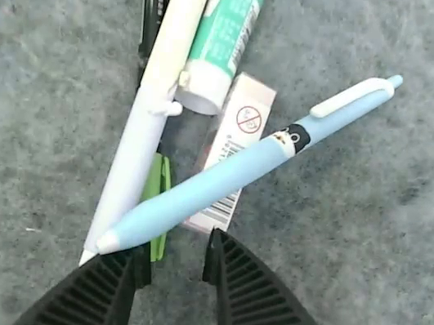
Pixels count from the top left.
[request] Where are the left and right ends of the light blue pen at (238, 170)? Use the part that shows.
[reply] (97, 251) and (401, 75)
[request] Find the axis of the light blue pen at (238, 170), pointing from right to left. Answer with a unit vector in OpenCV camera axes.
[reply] [-0.81, 0.46, -0.37]
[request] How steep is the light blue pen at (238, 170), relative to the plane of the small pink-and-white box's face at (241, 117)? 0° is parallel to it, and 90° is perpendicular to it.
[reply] 3°
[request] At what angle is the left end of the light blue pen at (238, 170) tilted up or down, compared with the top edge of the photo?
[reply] 30° down
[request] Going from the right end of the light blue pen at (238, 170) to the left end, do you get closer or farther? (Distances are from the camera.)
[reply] closer
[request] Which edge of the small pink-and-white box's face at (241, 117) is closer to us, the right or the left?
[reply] the left edge
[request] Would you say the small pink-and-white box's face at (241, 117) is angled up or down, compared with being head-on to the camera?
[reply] up
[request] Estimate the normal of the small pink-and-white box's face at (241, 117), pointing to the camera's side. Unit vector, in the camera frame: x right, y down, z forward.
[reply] [0.29, -0.15, -0.95]
